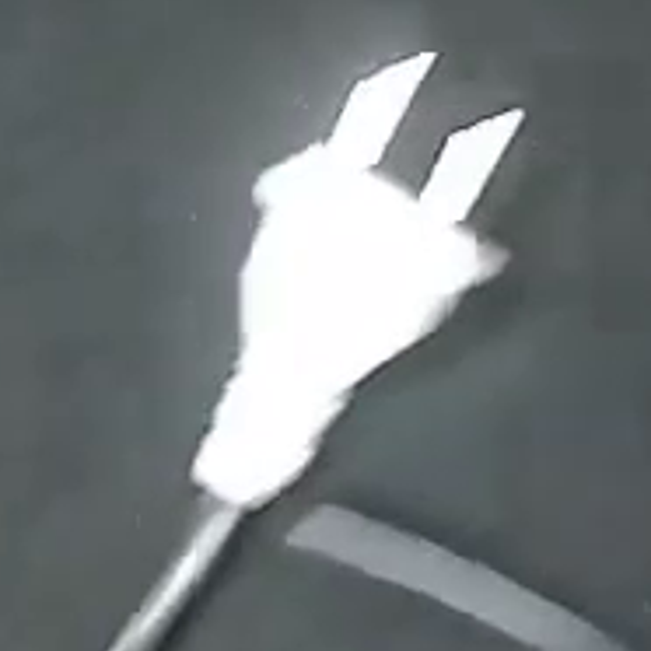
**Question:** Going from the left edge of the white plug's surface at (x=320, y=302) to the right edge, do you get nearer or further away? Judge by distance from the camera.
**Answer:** nearer

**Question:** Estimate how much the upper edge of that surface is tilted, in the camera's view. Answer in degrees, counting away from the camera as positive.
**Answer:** 10

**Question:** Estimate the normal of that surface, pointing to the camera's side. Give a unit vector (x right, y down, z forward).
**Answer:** (-0.35, -0.16, -0.92)

